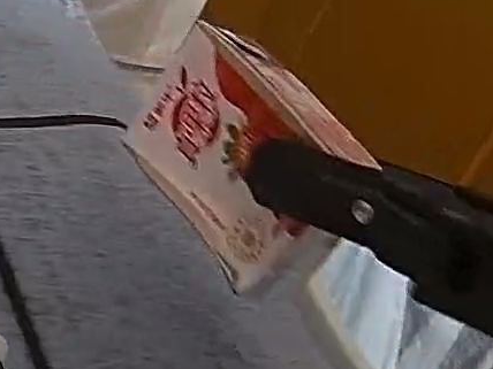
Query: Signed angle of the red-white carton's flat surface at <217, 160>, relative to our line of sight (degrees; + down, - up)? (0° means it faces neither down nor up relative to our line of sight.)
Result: -3
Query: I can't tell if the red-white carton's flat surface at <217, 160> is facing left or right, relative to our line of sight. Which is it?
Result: left
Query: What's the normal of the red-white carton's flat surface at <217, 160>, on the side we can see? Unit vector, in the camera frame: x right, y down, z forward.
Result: (-0.43, -0.02, -0.90)
